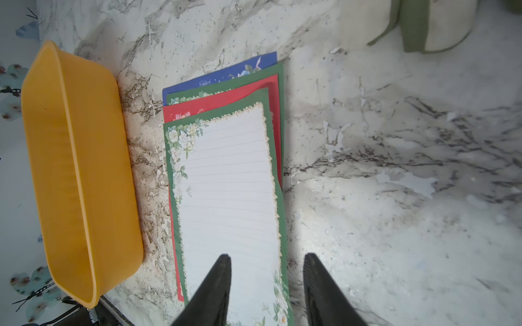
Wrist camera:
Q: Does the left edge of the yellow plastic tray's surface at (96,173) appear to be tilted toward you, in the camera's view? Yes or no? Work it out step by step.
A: Normal (right, down, forward): x=0.95, y=-0.15, z=-0.27
Result: Yes.
